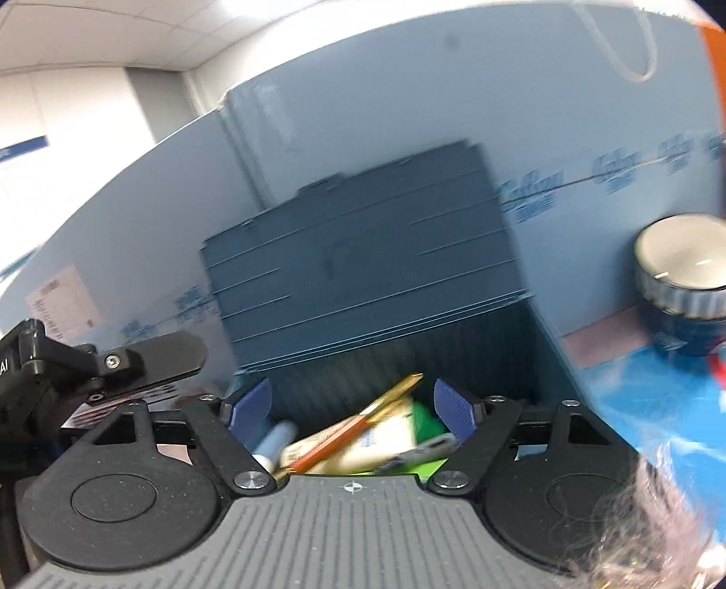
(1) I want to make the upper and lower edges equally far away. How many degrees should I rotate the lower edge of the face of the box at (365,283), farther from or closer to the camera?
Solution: turn it closer to the camera by 7°
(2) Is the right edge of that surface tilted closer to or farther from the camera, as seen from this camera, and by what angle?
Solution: closer to the camera by 10°
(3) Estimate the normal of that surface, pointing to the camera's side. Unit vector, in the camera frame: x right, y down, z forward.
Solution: [-0.19, 0.15, -0.97]
